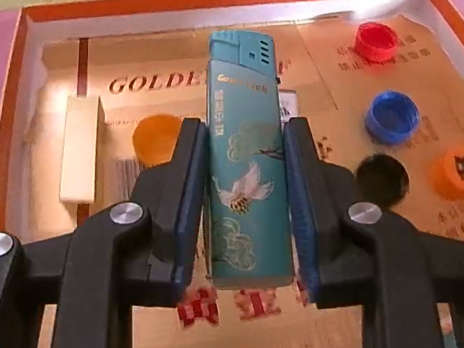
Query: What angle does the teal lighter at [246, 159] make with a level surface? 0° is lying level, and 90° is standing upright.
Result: 7 deg.
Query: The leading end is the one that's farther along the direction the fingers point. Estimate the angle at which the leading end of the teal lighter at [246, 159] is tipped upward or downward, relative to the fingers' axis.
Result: Upward by 33 deg.
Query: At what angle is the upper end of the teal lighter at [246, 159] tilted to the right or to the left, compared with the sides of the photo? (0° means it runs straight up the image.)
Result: To the left by 3 deg.
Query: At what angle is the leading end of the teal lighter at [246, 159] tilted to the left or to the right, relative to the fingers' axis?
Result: To the left by 3 deg.
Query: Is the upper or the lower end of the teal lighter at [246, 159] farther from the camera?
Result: The upper end.
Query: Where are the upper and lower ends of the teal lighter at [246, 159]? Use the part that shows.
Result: [240, 30] and [253, 288]
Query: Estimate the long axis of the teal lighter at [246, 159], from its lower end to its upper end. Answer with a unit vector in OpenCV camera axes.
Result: (-0.03, -0.93, 0.36)
